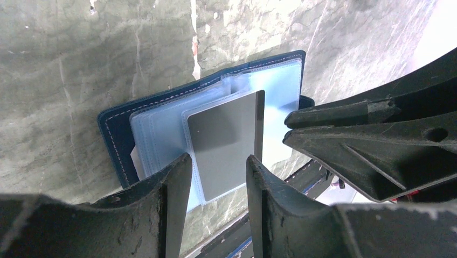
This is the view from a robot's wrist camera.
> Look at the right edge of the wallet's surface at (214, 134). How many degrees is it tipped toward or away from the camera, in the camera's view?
away by 37°
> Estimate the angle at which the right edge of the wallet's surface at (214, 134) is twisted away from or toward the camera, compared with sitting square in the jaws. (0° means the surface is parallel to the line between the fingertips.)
away by 36°
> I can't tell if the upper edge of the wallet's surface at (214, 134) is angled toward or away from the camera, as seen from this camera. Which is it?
toward
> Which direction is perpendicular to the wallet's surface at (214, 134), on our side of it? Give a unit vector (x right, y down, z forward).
x=0.59, y=0.39, z=-0.71
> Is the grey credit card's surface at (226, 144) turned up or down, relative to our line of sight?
down
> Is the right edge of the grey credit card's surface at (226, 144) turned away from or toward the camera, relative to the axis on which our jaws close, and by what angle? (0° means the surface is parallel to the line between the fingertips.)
away by 34°
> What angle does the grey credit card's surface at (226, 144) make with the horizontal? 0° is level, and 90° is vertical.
8°
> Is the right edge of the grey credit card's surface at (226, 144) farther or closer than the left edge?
farther
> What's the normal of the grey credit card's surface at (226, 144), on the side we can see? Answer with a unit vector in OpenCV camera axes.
x=0.56, y=0.43, z=-0.71
